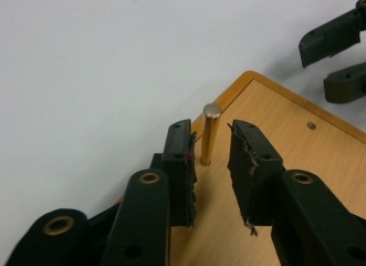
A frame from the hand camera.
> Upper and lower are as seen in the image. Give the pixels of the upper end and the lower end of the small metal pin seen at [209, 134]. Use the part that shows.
[213, 103] and [204, 164]
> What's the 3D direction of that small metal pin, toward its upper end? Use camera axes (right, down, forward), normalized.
x=0.00, y=-0.61, z=-0.79
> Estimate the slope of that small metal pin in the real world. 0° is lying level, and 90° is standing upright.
85 degrees
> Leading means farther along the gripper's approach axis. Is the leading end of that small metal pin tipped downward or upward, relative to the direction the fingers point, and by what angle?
55 degrees down
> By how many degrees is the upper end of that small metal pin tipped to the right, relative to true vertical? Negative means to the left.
-5
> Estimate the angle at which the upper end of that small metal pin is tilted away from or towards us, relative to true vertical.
2 degrees away
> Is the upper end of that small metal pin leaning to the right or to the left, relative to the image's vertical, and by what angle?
8 degrees right
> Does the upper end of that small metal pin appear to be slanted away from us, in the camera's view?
No
